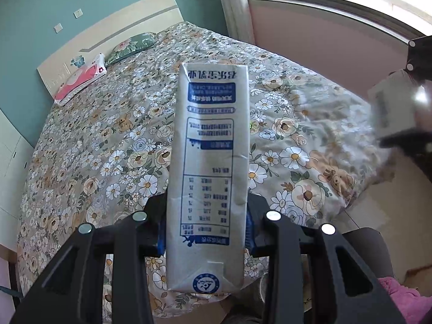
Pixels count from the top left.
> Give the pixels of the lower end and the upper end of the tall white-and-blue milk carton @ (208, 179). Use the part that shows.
(204, 293) and (211, 63)
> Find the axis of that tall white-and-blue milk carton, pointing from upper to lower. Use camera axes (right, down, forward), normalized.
[-0.02, 0.99, -0.13]
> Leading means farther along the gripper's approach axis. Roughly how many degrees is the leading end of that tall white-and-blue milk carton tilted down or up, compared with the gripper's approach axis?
59 degrees up
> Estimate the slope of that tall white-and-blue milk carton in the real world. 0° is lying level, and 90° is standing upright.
25 degrees
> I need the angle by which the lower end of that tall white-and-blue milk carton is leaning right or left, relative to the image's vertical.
2 degrees left
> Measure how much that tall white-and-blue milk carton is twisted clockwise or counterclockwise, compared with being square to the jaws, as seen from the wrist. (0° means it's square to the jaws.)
2 degrees clockwise
